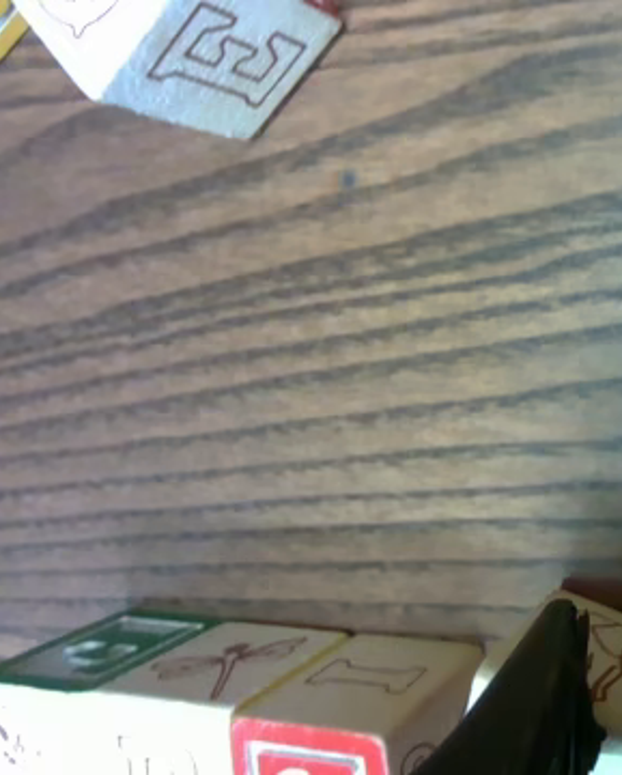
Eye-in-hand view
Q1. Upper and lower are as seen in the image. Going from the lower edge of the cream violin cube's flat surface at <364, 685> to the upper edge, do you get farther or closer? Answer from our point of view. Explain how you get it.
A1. Normal (right, down, forward): (-0.08, -0.99, -0.10)
Result: farther

